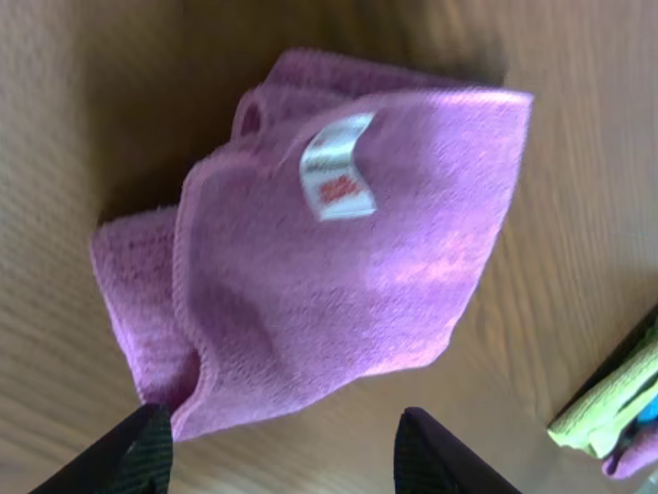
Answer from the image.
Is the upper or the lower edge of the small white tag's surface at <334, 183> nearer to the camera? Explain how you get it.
Normal (right, down, forward): x=0.55, y=0.38, z=-0.74
Result: upper
